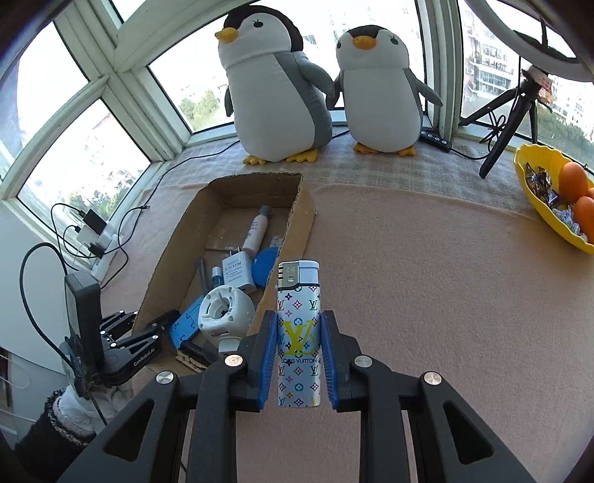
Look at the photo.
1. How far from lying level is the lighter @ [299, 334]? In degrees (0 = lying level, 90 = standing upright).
19°.
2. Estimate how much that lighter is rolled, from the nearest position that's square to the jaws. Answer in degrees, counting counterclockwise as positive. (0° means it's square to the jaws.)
0
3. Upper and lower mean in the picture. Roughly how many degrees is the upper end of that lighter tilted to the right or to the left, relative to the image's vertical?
1° right.
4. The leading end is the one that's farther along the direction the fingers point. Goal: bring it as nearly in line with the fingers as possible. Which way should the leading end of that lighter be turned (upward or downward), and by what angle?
Turn it 65° down.
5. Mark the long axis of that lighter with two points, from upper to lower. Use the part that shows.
[299, 260] and [298, 407]
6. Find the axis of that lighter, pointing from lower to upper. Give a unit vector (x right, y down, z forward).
[0.01, -0.97, 0.26]
